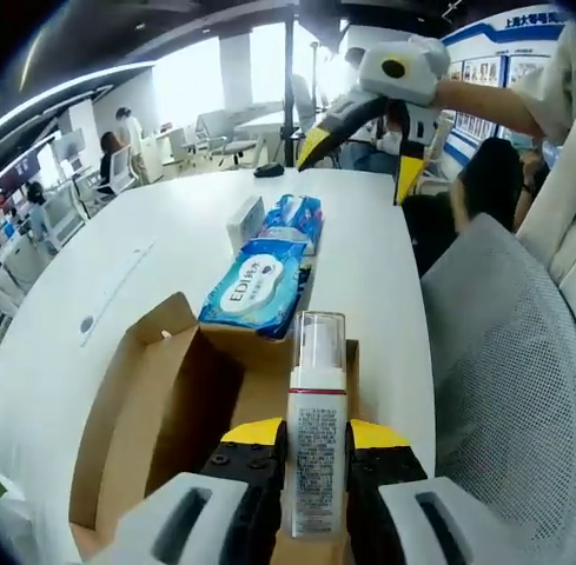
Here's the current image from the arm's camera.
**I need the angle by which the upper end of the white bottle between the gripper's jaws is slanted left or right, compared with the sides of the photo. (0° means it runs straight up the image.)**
right by 3°

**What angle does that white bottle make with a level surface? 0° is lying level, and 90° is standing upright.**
12°

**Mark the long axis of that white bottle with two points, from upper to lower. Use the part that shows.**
[322, 313] and [311, 539]

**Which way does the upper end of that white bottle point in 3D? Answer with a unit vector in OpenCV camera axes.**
[0.11, -0.84, 0.54]

